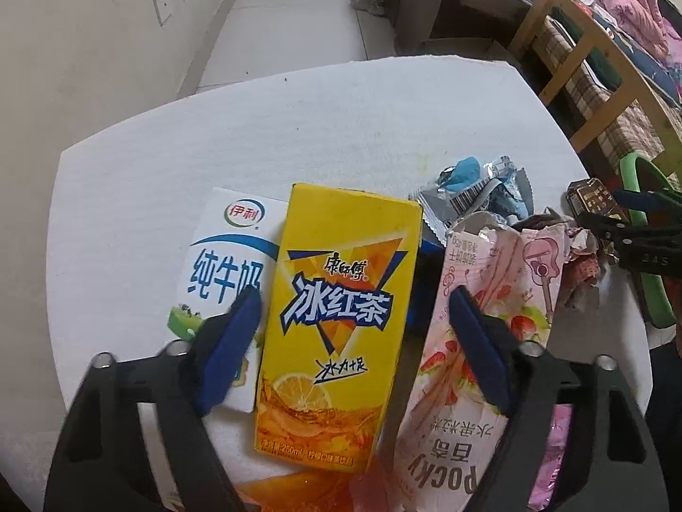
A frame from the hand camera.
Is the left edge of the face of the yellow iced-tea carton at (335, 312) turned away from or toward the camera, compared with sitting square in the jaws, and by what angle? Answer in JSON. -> {"direction": "away", "degrees": 2}
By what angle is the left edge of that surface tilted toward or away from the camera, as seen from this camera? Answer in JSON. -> {"direction": "away", "degrees": 6}
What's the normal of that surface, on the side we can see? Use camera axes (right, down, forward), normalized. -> x=-0.08, y=0.00, z=-1.00
